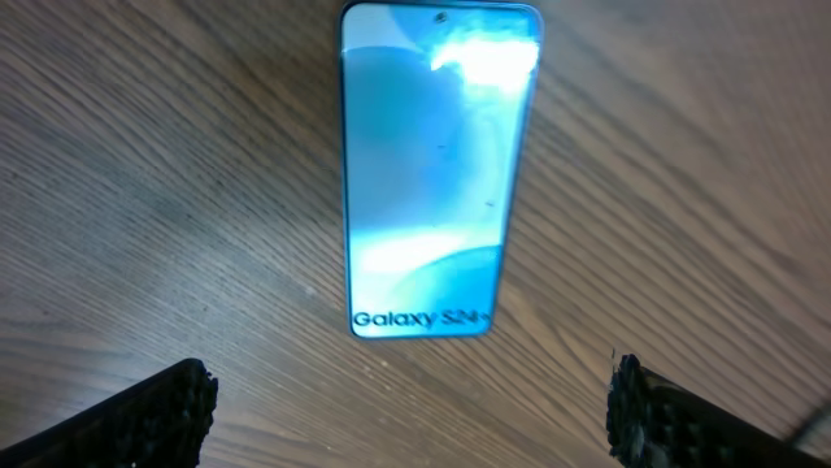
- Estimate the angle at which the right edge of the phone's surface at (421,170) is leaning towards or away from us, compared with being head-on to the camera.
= 6 deg away from us.
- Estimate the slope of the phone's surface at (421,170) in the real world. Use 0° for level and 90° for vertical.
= 1 deg.
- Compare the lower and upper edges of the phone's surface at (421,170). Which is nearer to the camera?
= The upper edge.
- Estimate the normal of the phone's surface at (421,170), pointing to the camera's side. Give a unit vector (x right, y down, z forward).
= [0.09, 0.45, -0.89]
